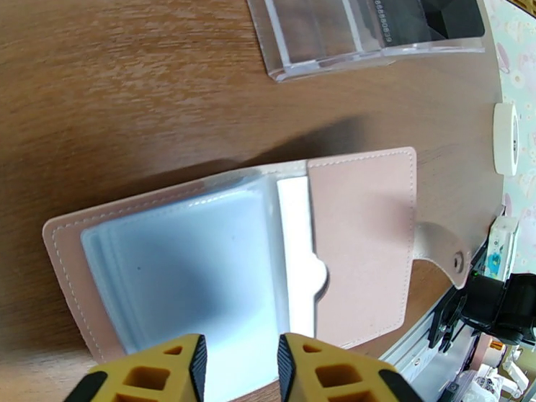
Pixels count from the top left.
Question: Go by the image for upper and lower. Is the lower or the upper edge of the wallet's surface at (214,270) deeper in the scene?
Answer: lower

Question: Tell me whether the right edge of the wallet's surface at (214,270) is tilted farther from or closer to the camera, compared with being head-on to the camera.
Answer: farther

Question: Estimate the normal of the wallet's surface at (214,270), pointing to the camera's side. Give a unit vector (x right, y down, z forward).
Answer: x=0.52, y=0.15, z=-0.84

